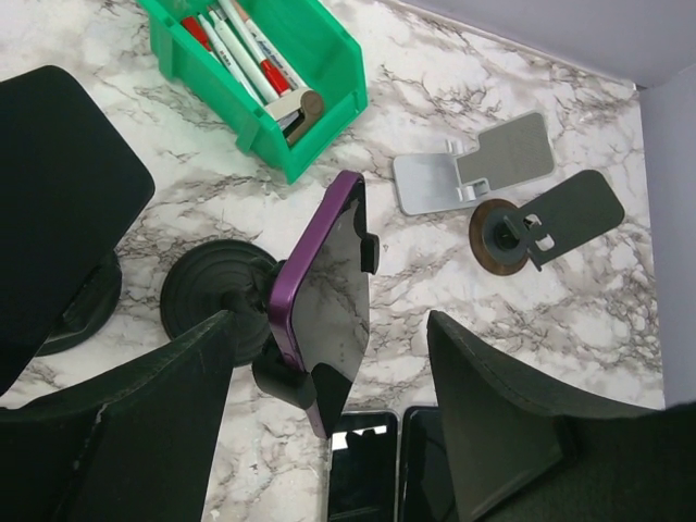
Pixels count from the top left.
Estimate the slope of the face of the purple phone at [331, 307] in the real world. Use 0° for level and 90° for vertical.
55 degrees
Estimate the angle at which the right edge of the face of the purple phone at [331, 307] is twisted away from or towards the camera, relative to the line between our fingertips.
69 degrees away
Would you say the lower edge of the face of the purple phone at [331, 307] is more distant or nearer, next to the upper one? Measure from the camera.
more distant
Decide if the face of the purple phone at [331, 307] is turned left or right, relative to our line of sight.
right
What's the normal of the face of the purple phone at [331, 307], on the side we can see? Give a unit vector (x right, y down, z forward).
[0.93, 0.24, -0.26]
